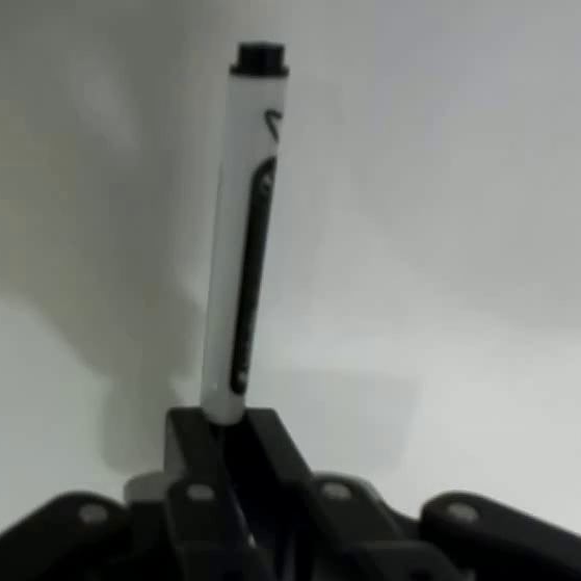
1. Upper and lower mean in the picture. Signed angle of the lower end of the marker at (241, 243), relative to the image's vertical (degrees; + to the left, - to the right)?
6
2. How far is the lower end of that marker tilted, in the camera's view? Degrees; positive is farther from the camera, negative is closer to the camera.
23
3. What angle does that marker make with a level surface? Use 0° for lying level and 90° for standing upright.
0°
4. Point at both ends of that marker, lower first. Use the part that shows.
(223, 425) and (261, 43)
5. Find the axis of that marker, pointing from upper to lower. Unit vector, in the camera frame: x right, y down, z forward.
[-0.11, 0.90, 0.42]
